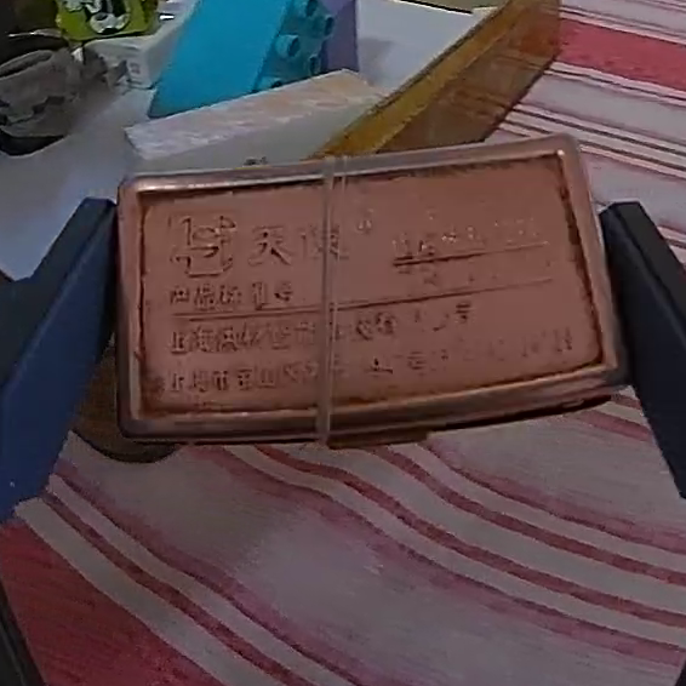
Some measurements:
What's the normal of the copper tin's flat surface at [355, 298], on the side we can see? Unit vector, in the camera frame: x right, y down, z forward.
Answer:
[-0.06, -0.21, -0.98]
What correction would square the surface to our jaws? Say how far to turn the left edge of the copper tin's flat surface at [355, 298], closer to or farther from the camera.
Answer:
turn it 3° closer to the camera
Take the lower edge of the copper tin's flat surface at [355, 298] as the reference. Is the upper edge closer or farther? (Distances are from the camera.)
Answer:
farther
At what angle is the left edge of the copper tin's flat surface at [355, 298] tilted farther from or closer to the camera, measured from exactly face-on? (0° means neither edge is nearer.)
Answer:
3° farther from the camera
